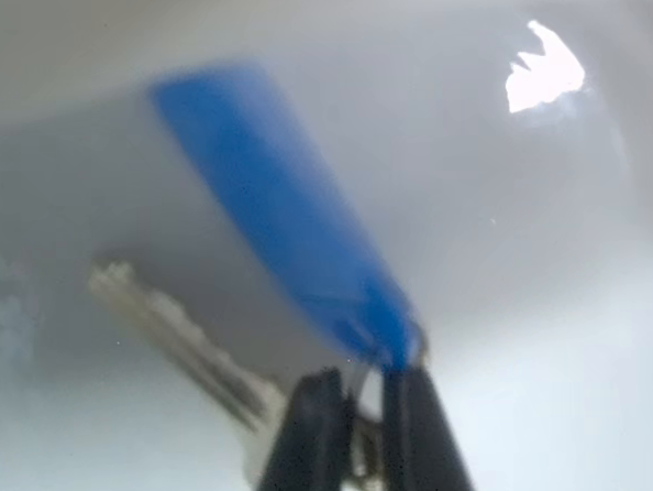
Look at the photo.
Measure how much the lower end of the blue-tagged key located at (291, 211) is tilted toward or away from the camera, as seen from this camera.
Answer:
away from the camera by 23°
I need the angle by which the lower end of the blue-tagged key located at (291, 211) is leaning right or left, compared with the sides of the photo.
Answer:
right by 34°
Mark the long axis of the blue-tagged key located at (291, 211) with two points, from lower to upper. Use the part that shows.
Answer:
(401, 374) and (188, 58)
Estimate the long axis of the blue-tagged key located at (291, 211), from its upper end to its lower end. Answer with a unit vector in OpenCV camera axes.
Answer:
x=0.54, y=0.72, z=0.43
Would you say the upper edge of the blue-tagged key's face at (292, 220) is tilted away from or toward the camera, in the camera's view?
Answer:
toward the camera
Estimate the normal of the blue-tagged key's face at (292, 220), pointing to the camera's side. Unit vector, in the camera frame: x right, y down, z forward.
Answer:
x=0.01, y=0.51, z=-0.86
